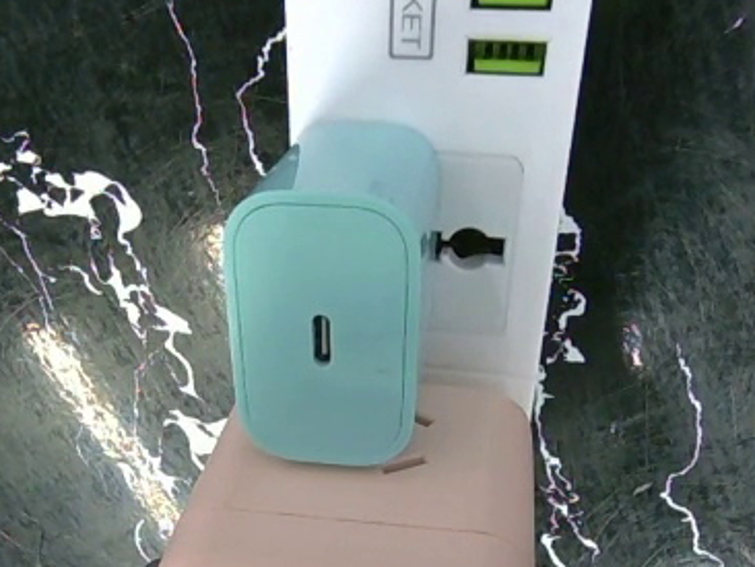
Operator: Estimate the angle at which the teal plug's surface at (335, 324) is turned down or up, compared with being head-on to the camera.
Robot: 25 deg down
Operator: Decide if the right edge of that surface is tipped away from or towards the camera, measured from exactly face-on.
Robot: towards the camera
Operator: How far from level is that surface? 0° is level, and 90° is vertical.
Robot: 3 deg
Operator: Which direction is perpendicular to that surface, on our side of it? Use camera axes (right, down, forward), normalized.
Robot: [-0.12, 0.37, -0.92]
